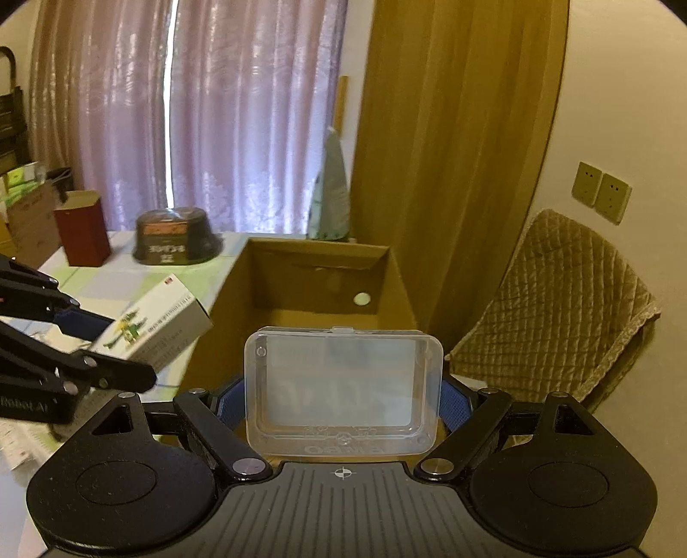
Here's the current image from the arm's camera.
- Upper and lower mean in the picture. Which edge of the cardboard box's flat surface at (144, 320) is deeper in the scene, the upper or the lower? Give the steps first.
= Normal (right, down, forward): x=-0.12, y=-0.69, z=-0.71
Result: The upper edge
